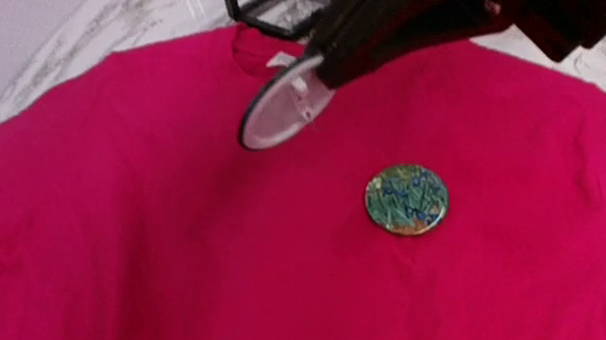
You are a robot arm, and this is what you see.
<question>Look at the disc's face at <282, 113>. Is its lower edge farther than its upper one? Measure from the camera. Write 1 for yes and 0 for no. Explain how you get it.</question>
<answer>Normal (right, down, forward): [0.51, 0.66, -0.55]
Result: 1</answer>
